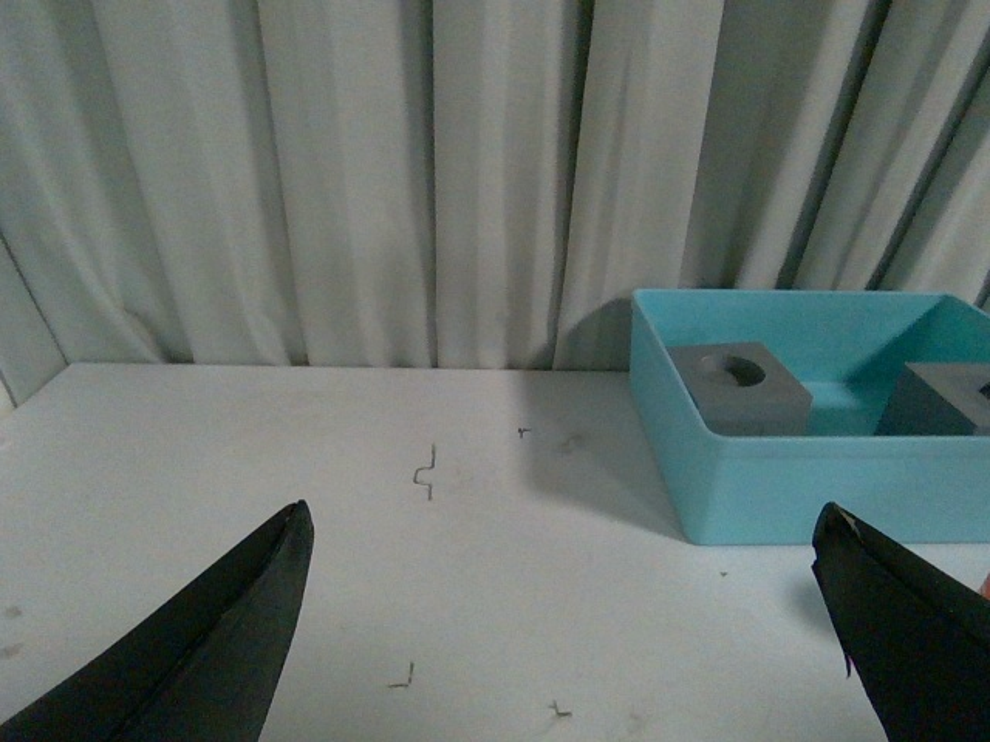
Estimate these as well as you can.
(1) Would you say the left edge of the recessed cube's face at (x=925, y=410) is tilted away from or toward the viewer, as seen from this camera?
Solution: away
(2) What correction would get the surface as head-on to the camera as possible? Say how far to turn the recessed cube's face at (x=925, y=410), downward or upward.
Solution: turn it up by 5°
